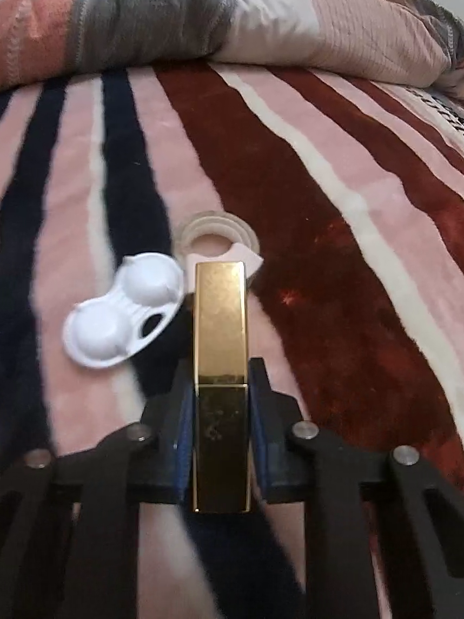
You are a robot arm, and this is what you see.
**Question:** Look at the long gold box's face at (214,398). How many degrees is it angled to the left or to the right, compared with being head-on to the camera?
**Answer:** to the right by 3 degrees

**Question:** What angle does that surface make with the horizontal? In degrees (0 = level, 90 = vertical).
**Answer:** 16 degrees

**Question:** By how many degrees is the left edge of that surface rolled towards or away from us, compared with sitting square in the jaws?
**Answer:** towards us by 3 degrees

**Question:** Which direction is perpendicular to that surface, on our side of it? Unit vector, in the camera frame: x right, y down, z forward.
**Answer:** [0.09, -0.28, -0.96]

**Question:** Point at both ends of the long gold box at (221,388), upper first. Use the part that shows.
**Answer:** (222,261) and (220,514)

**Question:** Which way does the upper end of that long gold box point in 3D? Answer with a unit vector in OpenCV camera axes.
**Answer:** [0.00, -0.96, 0.28]

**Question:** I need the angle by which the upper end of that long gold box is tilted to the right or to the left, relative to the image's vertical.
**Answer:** 0 degrees

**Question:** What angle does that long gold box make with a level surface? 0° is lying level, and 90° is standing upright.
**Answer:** 15 degrees

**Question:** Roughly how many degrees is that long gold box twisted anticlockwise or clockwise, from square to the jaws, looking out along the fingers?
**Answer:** clockwise by 1 degree

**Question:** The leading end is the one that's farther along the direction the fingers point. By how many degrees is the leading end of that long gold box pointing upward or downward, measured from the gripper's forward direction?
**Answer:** upward by 54 degrees

